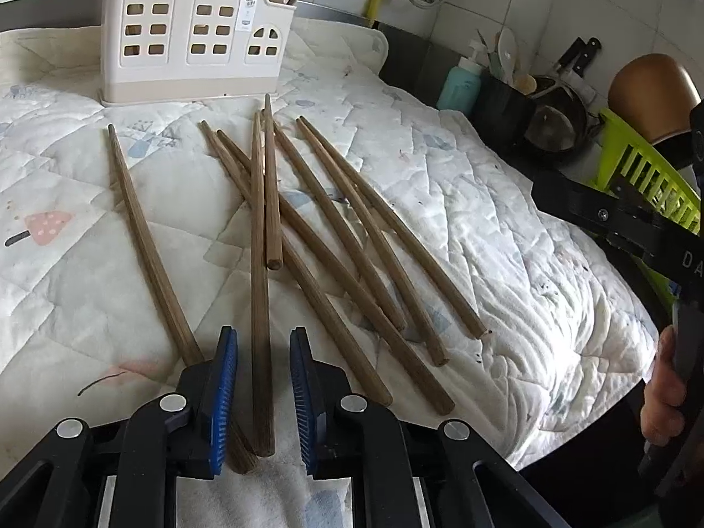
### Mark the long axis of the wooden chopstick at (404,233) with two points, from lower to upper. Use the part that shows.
(481,336) and (317,137)

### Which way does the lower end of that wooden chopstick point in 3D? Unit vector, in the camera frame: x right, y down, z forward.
[0.48, 0.72, -0.50]

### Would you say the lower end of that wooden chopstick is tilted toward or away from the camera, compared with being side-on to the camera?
toward the camera

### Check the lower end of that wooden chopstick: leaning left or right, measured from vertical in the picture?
right

